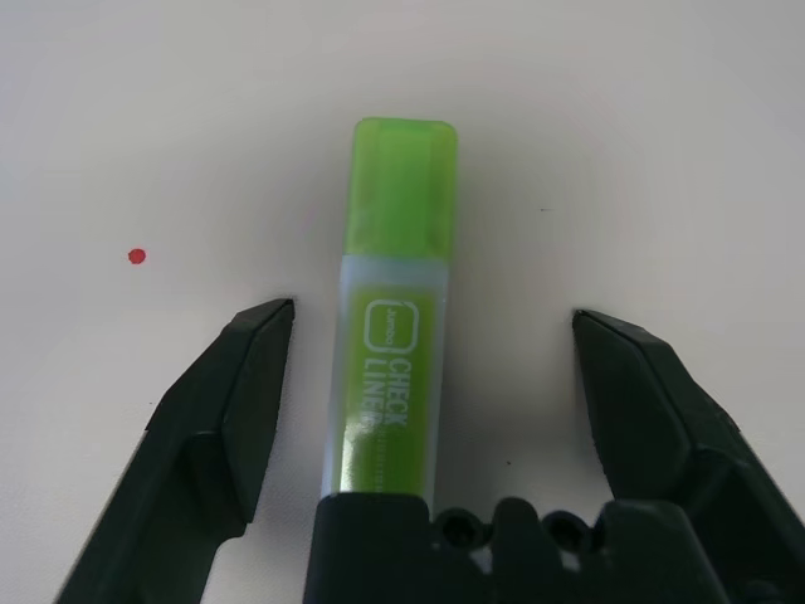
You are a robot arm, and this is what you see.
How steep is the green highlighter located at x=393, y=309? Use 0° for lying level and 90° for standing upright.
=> 0°
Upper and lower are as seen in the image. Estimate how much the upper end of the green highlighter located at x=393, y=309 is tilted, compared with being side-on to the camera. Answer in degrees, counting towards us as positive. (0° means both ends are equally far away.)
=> -5
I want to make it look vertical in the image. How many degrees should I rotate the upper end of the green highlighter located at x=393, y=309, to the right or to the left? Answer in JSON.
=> {"turn": "left", "degrees": 6}
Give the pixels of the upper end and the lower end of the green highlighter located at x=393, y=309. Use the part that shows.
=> x=414, y=120 and x=372, y=499
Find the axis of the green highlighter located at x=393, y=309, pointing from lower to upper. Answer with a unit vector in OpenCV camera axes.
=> x=0.11, y=-0.99, z=0.09
